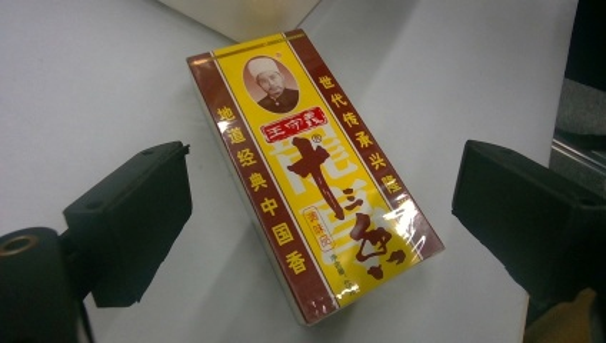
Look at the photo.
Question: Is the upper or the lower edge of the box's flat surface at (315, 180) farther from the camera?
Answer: upper

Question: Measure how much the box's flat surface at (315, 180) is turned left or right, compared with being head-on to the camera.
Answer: right by 11 degrees

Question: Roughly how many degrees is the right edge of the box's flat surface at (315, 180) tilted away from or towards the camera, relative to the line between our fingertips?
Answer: away by 8 degrees

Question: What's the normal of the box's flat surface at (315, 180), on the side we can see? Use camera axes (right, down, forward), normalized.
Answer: [0.13, -0.43, -0.89]

